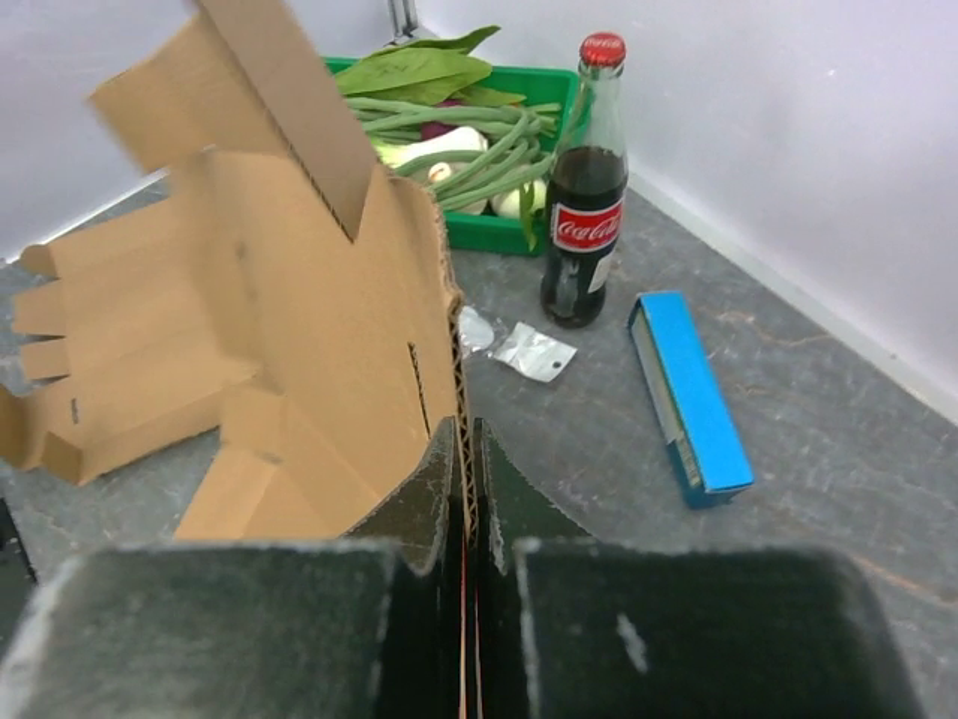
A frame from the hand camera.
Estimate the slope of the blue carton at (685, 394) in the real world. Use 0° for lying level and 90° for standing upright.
0°

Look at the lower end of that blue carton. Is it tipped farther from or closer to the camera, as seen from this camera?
Closer to the camera

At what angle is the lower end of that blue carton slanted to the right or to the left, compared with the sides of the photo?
21° to the right

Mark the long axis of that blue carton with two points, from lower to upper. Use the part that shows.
(726, 502) and (646, 293)

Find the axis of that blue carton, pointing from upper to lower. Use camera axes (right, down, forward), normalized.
(0.18, 0.86, -0.48)

